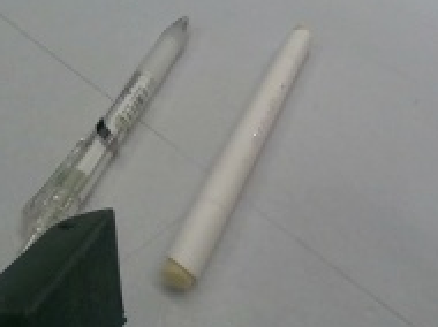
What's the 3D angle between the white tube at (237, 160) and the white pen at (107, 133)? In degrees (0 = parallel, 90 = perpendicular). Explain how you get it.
Ends: lower (173, 287); upper (304, 28)
Axis, upper to lower (right, down, forward): (-0.36, 0.66, -0.66)
Other ends: upper (189, 20); lower (22, 249)
Other axis, lower to upper: (0.34, -0.68, 0.65)
Result: 2 deg
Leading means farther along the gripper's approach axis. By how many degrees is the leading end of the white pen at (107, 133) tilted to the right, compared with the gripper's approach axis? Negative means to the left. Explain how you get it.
Ends: upper (189, 20); lower (22, 249)
Axis, lower to upper (right, down, forward): (0.34, -0.68, 0.65)
Fingers: (0.07, -0.22, 0.97)
Result: 20
